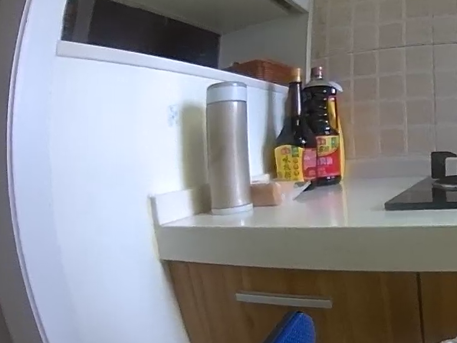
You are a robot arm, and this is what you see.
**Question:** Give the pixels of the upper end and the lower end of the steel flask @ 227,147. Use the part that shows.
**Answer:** 226,81 and 232,213

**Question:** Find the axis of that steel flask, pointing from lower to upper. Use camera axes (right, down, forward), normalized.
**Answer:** x=-0.10, y=-0.99, z=-0.01

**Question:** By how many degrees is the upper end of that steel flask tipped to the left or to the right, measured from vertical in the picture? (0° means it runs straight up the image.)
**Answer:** 3° left

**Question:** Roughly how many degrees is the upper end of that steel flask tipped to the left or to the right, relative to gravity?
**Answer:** 3° right

